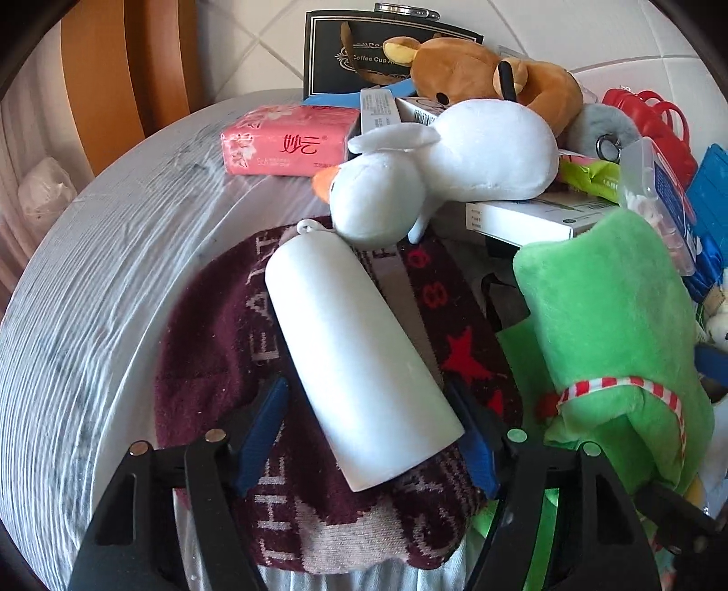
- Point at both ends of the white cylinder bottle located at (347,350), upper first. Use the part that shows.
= (292,225) and (407,472)
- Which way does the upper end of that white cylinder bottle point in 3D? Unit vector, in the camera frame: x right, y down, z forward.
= x=-0.42, y=-0.75, z=0.51
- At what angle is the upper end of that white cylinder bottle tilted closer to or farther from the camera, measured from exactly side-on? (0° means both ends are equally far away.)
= 29° farther from the camera
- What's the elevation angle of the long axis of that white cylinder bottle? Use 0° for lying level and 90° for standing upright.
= 1°
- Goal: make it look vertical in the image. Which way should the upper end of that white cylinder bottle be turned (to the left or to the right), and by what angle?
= turn it 25° to the right
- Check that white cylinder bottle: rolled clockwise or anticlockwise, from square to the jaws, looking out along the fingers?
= anticlockwise
